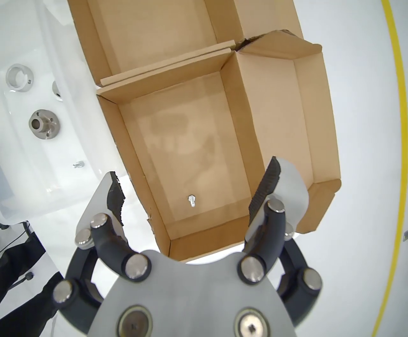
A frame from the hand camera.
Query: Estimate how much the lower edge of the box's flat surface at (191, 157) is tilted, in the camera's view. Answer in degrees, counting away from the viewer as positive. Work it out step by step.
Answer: Normal (right, down, forward): x=0.11, y=0.20, z=-0.97
Result: 8
